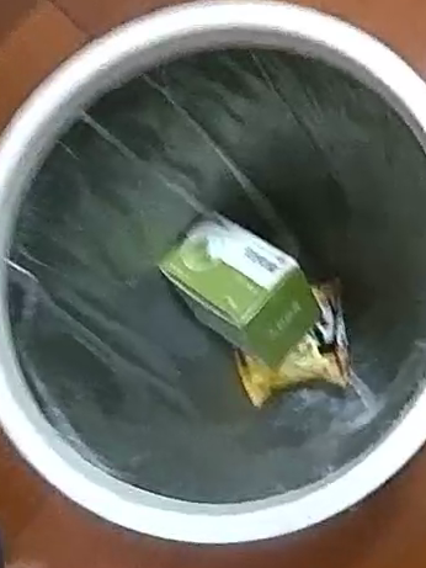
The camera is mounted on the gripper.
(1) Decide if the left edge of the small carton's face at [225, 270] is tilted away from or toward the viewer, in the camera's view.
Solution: away from the viewer
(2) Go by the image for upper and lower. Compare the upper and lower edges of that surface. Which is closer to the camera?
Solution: the lower edge
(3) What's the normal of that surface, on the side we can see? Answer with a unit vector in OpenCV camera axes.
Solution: x=-0.42, y=-0.46, z=-0.79
